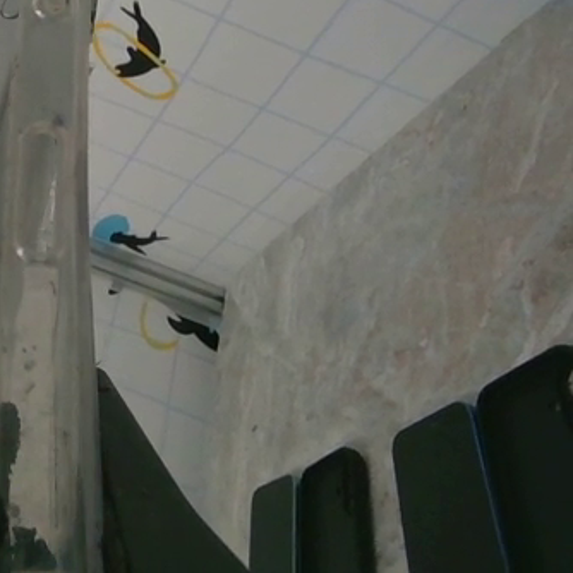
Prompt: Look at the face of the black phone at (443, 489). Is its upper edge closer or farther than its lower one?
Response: farther

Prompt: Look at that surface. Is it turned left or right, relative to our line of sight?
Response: left

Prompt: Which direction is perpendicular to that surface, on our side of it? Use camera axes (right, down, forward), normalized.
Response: [-0.86, -0.31, -0.41]

